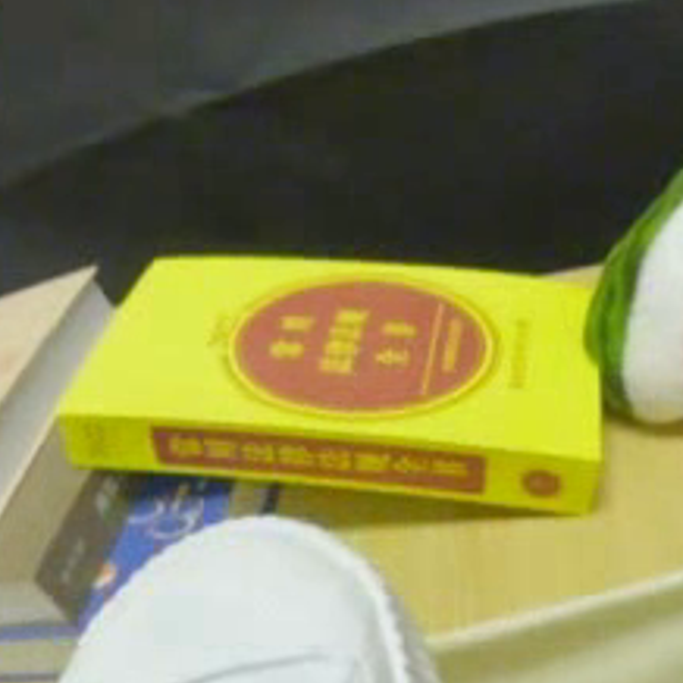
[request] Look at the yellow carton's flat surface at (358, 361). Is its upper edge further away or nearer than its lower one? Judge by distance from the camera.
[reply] Further away.
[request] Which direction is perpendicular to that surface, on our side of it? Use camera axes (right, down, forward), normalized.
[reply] (-0.05, -0.79, -0.61)
